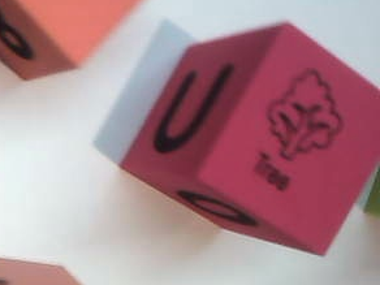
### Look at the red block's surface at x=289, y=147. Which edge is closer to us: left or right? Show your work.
Normal (right, down, forward): [0.51, 0.04, -0.86]
Result: Left.

